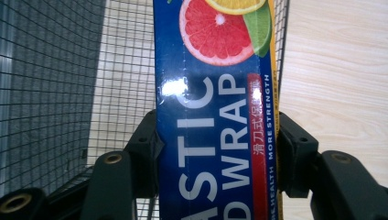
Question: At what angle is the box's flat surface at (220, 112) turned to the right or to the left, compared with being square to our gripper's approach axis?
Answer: to the left by 3°

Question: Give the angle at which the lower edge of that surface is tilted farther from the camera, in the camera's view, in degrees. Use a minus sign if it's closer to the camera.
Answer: -3

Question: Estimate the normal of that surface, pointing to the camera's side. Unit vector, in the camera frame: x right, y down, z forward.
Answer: [-0.06, -0.06, -1.00]

